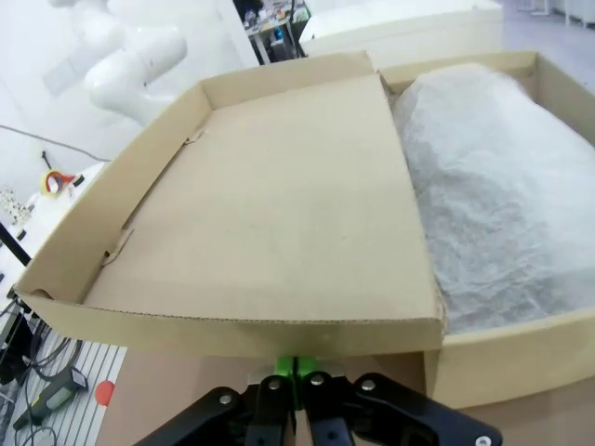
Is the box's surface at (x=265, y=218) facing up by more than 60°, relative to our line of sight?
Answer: no
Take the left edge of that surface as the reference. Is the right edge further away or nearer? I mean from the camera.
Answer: nearer
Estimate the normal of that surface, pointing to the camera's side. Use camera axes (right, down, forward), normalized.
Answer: x=-0.22, y=-0.75, z=-0.63
